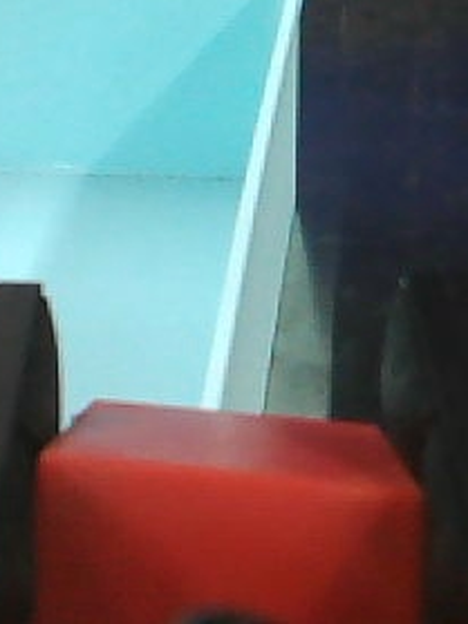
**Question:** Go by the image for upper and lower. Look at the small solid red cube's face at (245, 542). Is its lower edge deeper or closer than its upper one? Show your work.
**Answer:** Normal (right, down, forward): x=-0.11, y=0.19, z=-0.98
Result: Deeper.

